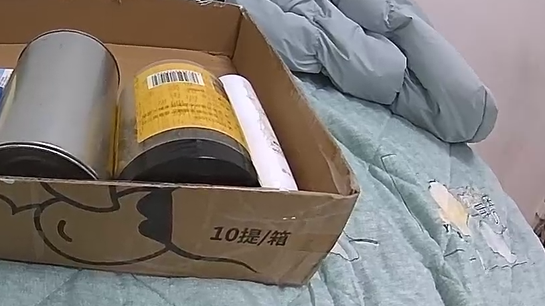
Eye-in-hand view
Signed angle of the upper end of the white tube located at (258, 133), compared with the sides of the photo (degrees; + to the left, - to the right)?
22
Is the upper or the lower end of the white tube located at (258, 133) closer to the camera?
Lower
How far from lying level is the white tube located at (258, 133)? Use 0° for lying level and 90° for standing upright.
2 deg
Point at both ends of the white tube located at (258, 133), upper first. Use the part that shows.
(231, 71) and (282, 196)
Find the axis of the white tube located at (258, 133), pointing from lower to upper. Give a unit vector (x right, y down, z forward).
x=-0.25, y=-0.60, z=0.76
